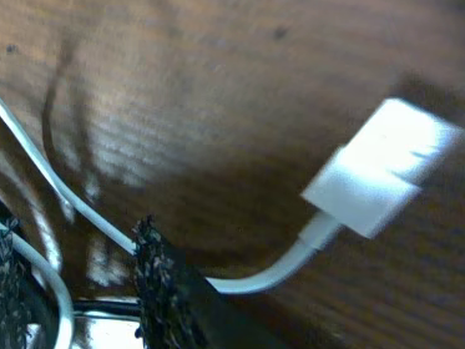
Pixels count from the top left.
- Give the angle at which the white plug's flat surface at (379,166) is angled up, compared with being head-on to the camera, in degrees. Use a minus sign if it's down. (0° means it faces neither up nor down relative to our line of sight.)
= -1
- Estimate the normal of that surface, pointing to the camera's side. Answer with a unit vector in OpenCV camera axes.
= (-0.03, 0.05, -1.00)
